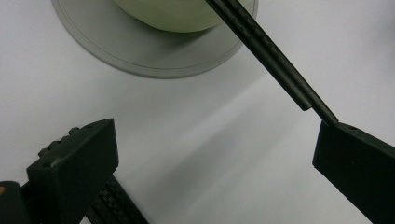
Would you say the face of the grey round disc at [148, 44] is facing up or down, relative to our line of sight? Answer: Up.
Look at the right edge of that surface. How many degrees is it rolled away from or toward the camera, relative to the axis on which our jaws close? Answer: Away by 11°.
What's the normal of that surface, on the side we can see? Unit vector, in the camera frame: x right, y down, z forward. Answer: [0.18, -0.19, -0.96]
